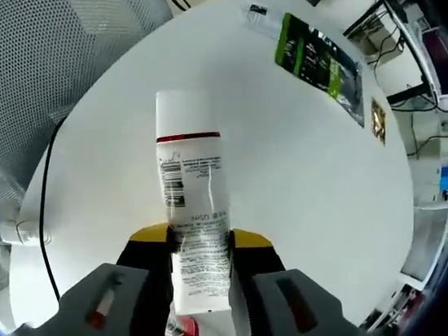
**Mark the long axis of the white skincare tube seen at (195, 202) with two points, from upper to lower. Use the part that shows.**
(186, 89) and (207, 313)

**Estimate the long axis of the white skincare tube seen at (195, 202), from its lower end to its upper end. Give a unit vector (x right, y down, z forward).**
(-0.11, -0.99, 0.09)

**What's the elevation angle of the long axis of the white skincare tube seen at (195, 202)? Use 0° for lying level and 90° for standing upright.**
9°.

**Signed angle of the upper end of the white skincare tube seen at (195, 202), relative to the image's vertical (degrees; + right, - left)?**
-5

